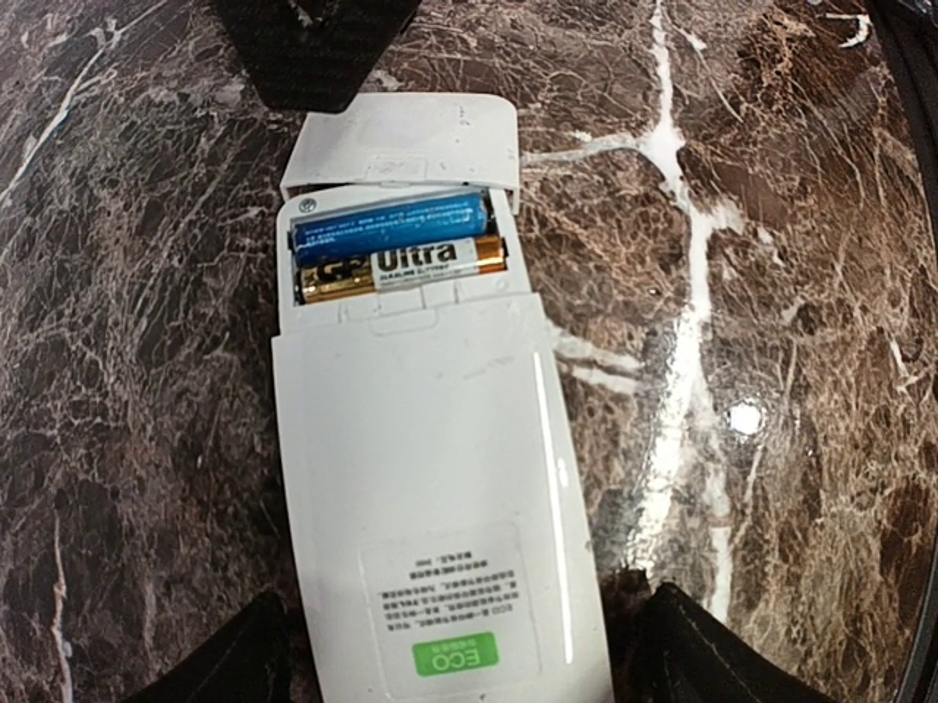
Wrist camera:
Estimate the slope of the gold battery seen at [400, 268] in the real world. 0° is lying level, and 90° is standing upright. 0°
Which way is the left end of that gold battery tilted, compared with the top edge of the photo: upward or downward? Down
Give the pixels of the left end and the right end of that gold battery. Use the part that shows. [296, 288] and [504, 250]
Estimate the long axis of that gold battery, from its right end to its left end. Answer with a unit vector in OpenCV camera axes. [-0.98, 0.18, -0.06]
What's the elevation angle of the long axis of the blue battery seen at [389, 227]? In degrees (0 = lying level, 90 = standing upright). 0°
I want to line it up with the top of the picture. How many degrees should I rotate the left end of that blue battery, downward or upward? Turn it 10° up
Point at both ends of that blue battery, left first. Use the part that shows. [292, 246] and [487, 211]
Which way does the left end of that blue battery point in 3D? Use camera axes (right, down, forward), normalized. [-0.99, 0.16, -0.04]
